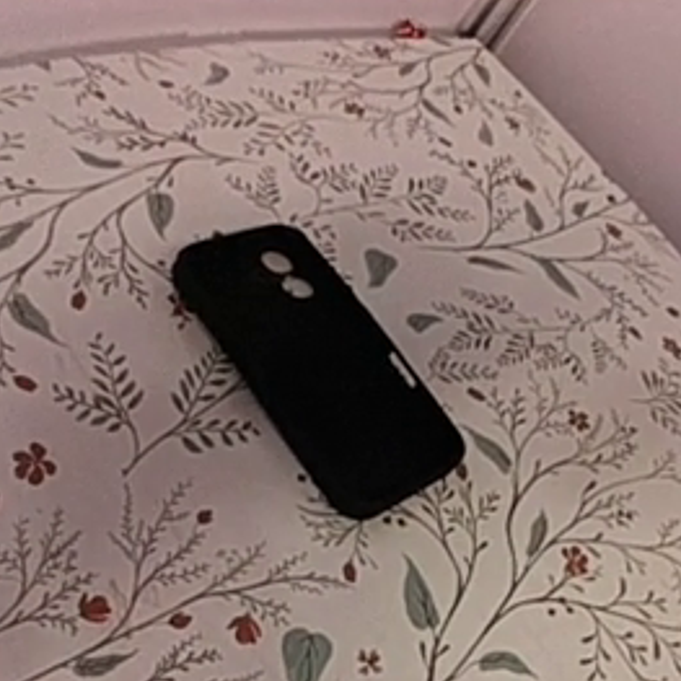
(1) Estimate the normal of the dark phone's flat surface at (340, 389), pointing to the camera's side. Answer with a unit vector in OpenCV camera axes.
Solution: (0.36, -0.63, -0.68)
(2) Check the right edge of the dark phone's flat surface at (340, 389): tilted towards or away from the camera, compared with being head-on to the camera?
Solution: away from the camera
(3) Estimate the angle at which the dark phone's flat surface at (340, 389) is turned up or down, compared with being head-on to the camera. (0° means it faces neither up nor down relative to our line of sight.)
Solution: 40 degrees up
